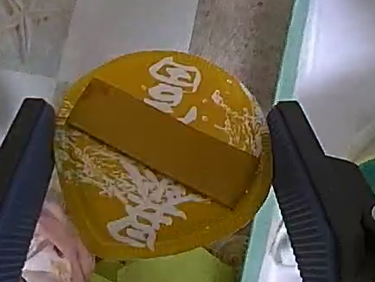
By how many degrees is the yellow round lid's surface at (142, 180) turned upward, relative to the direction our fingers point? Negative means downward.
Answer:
37
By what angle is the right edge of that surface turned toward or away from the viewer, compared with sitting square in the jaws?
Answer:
8 deg toward the viewer
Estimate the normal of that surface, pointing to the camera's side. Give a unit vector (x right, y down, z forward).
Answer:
x=-0.07, y=-0.07, z=-0.99
